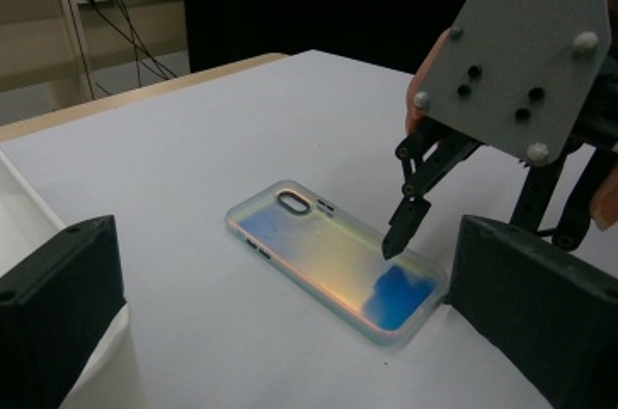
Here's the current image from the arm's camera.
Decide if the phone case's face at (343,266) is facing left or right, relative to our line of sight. Right
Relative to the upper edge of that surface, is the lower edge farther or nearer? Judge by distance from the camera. Nearer
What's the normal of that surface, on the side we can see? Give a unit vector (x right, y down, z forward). (0.12, -0.81, -0.58)
